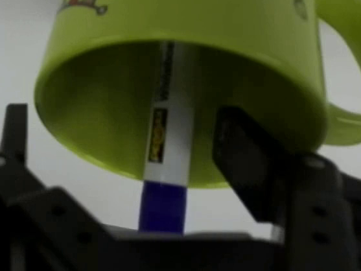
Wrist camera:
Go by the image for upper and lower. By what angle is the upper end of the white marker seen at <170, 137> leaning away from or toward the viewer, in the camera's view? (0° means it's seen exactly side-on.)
Away from the viewer by 17°.

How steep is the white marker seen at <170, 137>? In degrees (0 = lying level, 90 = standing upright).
76°.

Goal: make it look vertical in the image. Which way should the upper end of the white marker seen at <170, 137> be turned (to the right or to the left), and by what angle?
Turn it to the left by 6°.

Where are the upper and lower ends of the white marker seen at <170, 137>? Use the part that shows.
<179, 43> and <160, 234>

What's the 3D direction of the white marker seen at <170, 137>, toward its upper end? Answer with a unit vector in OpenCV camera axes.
[0.10, -0.95, 0.28]

